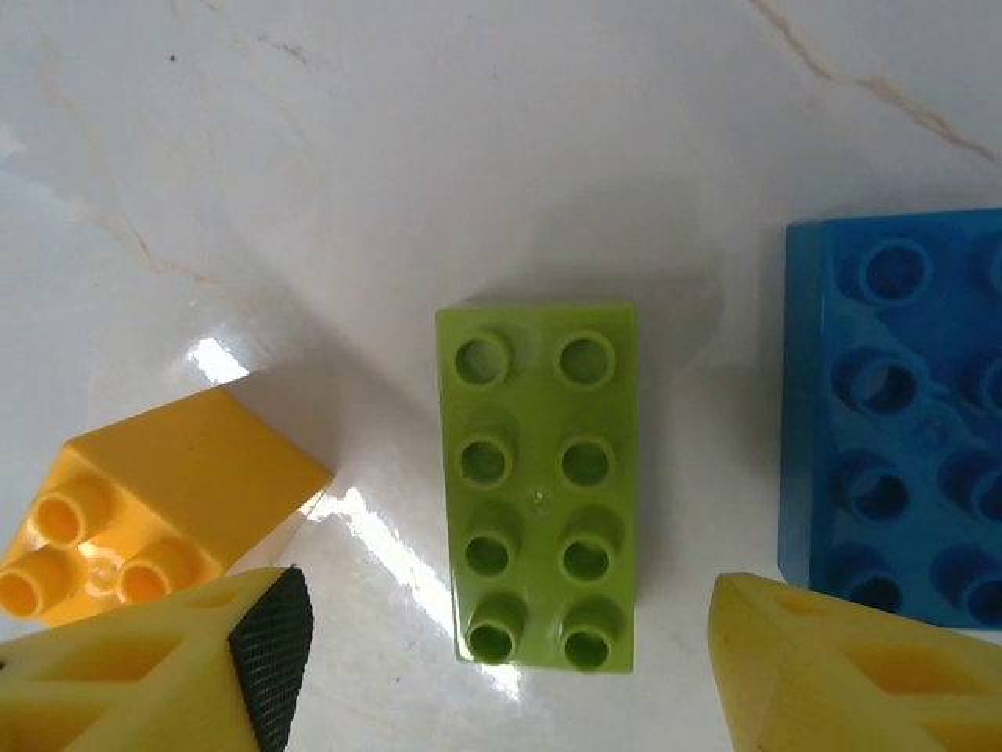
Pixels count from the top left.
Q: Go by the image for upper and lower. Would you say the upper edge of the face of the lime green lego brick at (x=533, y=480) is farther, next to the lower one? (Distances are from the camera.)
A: no
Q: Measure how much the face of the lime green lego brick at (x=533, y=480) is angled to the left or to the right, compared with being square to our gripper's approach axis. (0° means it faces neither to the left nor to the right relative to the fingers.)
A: 9° to the left
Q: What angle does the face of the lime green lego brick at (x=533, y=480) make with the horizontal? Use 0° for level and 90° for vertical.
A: 1°
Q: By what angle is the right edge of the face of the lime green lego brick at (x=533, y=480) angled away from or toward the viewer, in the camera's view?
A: 7° toward the viewer
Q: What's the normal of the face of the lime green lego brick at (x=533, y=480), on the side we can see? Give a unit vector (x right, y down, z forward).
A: x=-0.16, y=0.22, z=-0.96
